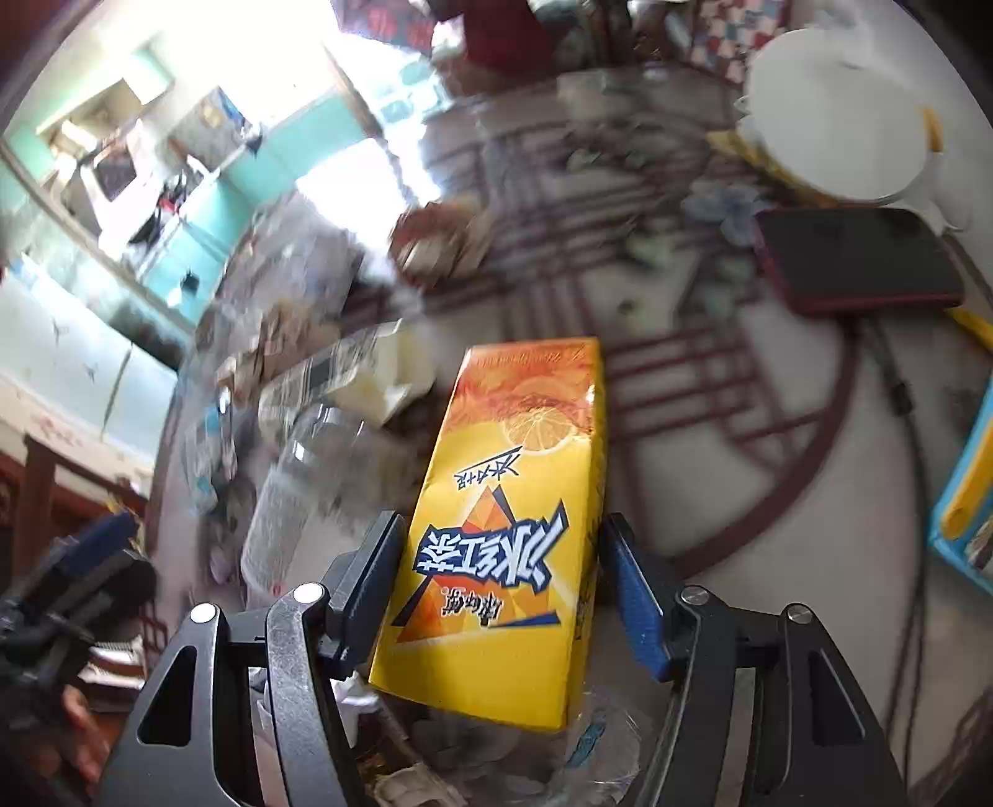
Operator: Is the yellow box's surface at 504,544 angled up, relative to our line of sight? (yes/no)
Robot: yes
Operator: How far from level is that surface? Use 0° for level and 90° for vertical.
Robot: 13 deg
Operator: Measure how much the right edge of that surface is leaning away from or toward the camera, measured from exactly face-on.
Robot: toward by 17 deg
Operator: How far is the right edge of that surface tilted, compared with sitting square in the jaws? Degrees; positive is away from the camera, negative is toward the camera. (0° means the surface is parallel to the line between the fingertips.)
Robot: -17
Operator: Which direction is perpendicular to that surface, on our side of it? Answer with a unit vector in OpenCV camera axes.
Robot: x=-0.29, y=-0.64, z=-0.71
